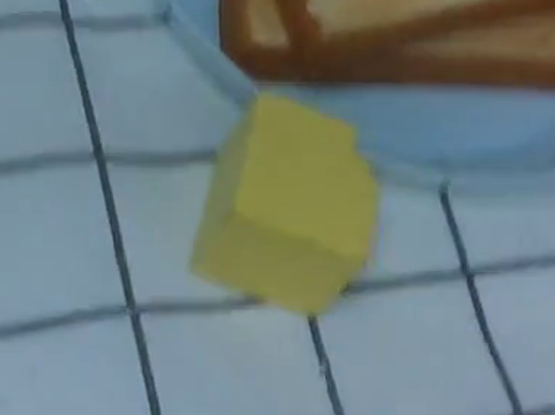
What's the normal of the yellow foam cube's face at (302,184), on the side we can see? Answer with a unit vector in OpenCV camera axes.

x=0.34, y=-0.36, z=-0.87

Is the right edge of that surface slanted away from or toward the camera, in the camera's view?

away from the camera

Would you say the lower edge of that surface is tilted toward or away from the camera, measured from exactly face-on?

toward the camera

